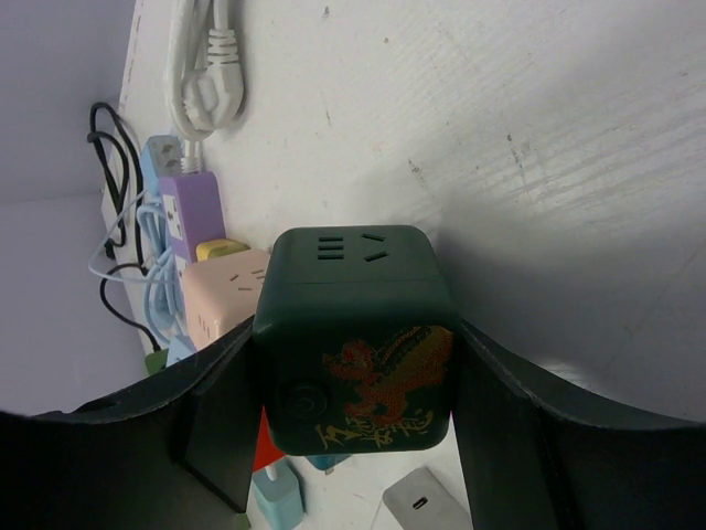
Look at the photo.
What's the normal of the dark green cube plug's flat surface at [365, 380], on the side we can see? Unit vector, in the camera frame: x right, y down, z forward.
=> x=0.01, y=0.43, z=-0.90
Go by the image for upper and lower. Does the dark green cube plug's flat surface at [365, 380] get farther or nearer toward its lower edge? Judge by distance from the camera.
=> Farther
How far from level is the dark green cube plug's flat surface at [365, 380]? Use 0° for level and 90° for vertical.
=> 53 deg
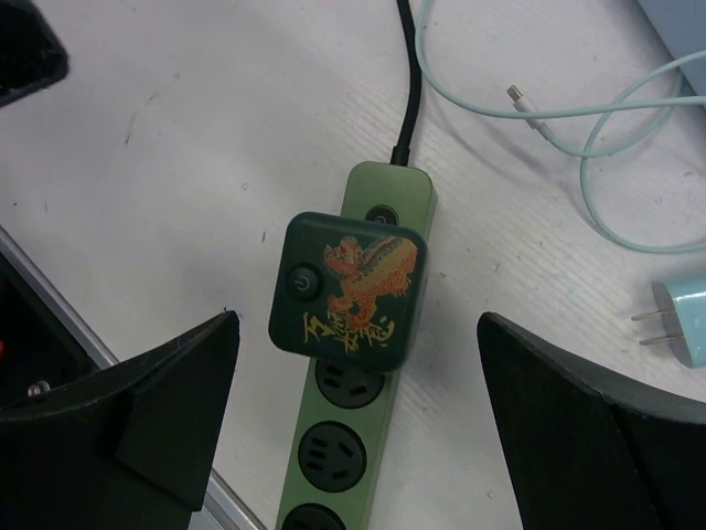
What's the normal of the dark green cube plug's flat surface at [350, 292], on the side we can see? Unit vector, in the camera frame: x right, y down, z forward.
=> x=-0.22, y=-0.05, z=-0.97
